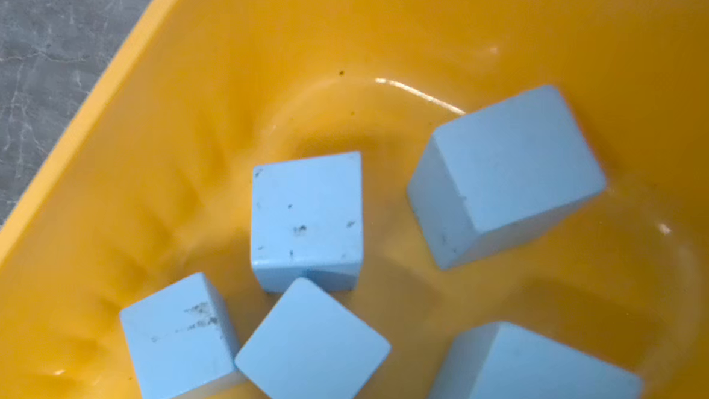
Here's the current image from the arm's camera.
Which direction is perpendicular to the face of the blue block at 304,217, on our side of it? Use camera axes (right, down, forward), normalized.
[0.04, -0.43, -0.90]
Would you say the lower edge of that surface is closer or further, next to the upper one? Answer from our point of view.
closer
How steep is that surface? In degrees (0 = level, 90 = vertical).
2°
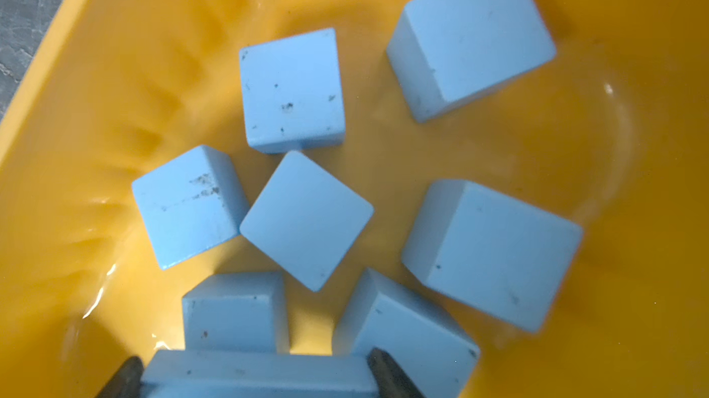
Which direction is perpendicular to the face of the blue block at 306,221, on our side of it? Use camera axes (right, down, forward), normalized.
[0.08, 0.07, -0.99]
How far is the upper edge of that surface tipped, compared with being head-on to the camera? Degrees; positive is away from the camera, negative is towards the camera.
-7
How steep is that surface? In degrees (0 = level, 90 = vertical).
2°
